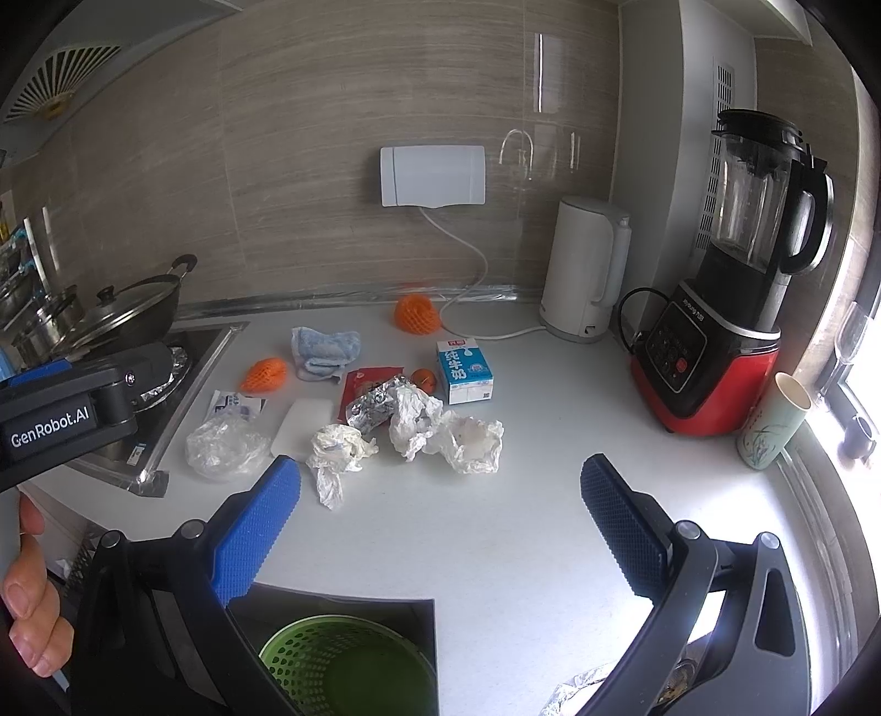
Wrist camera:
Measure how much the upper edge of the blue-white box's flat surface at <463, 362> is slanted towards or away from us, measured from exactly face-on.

away from us by 52°

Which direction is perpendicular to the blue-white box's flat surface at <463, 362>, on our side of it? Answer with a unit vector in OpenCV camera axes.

x=-0.02, y=-0.80, z=-0.60

